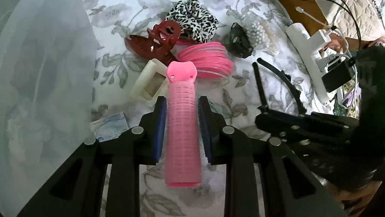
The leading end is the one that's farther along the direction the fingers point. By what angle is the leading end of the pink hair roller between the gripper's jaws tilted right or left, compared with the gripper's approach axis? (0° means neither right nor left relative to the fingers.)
right by 1°
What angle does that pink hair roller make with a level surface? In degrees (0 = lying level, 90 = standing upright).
16°
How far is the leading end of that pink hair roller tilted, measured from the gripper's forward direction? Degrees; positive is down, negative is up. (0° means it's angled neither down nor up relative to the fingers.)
-29
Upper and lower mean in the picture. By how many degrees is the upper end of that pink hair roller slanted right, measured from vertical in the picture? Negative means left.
0
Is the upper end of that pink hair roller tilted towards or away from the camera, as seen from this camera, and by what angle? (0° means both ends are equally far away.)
away from the camera by 27°
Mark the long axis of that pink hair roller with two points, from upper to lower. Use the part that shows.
(183, 61) and (182, 187)
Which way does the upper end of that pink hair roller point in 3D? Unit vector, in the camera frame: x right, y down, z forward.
x=-0.03, y=-0.88, z=0.48
